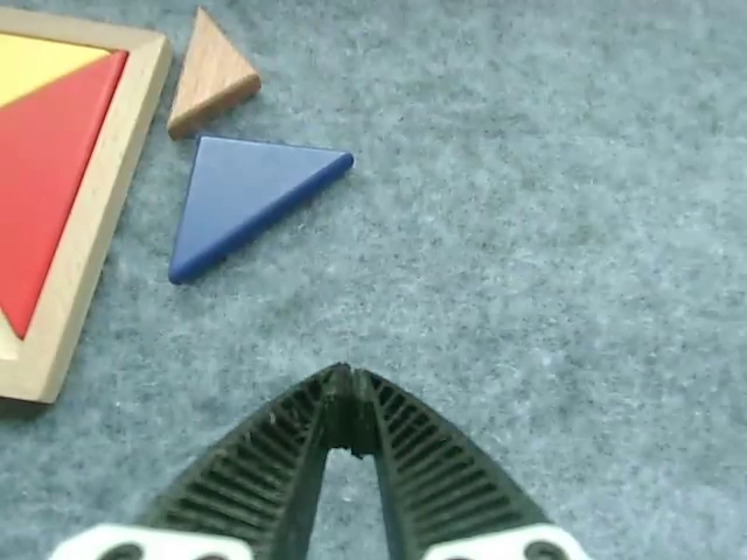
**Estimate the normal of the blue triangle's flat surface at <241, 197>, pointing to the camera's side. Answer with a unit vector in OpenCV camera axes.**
x=0.02, y=-0.30, z=-0.95

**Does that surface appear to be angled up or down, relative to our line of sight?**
up

